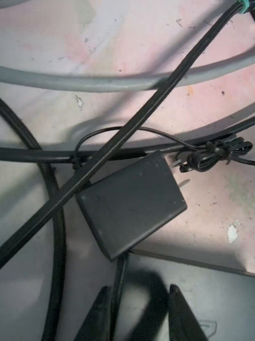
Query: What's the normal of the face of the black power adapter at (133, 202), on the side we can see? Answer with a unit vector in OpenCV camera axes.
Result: (0.19, -0.20, -0.96)
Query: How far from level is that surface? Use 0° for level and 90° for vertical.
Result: 7 degrees
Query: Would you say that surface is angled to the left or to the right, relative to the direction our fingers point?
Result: to the right
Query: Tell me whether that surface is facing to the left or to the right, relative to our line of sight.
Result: to the right
